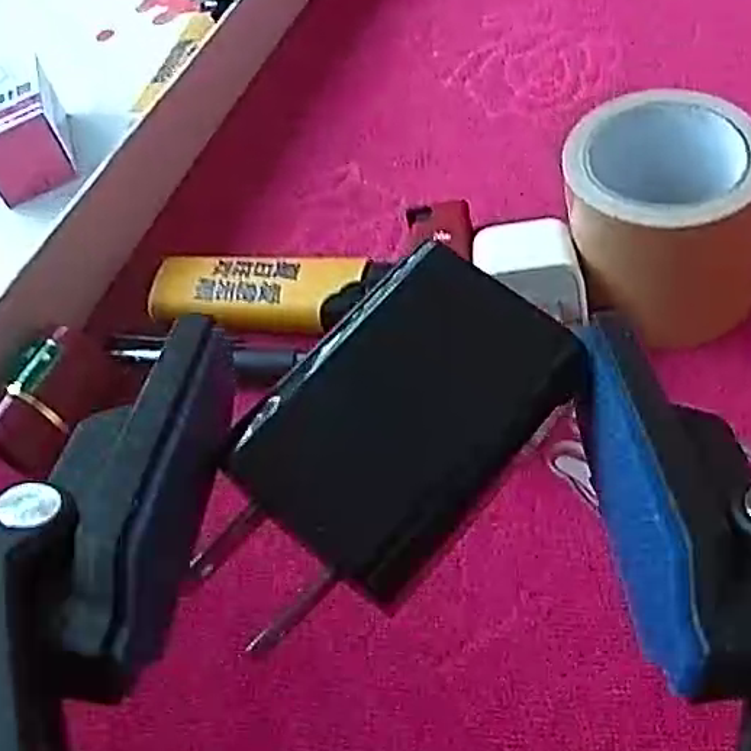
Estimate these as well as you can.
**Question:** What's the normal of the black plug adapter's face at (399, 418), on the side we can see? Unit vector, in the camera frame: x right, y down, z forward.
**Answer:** [-0.08, -0.23, -0.97]

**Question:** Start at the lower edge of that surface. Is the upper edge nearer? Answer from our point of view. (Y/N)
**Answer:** N

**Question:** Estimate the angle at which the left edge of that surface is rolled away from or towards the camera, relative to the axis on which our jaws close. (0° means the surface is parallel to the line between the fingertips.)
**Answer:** Away by 3 degrees.

